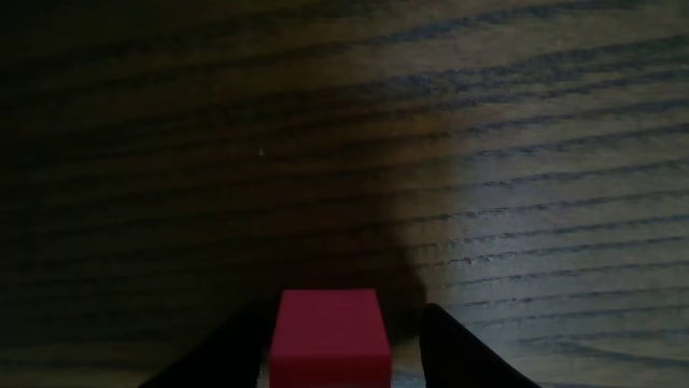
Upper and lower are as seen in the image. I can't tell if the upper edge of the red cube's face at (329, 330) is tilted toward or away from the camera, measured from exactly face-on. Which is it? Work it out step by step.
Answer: Normal (right, down, forward): [0.02, -0.96, -0.29]
Result: Away.
